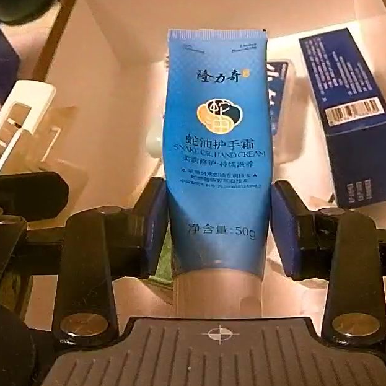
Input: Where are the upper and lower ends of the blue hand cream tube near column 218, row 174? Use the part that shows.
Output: column 217, row 29 and column 219, row 318
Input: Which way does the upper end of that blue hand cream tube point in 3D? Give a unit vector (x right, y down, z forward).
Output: (0.02, -0.89, 0.45)
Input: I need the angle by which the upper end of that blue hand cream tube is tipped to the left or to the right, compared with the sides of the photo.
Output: Left by 1 deg.
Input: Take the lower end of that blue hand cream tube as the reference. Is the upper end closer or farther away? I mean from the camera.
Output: Farther away.
